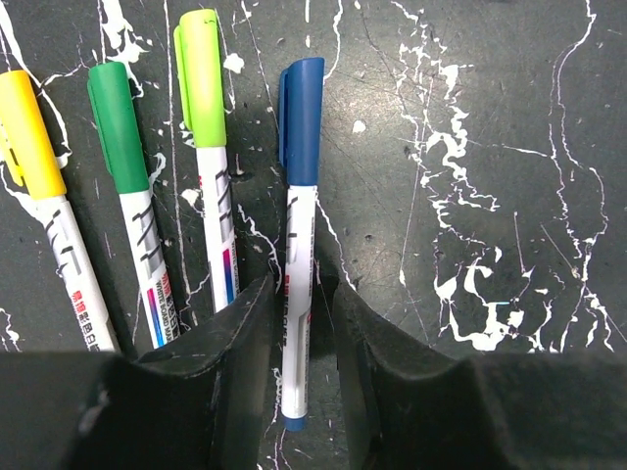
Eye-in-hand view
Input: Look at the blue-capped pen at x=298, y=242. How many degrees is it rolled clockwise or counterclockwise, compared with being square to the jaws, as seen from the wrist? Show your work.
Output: Ends: upper x=303, y=57; lower x=294, y=430
Axis, lower to upper (right, down, forward): [0.03, -0.97, -0.24]
Fingers: [0.00, -0.76, 0.65]
Result: Clockwise by 2°.
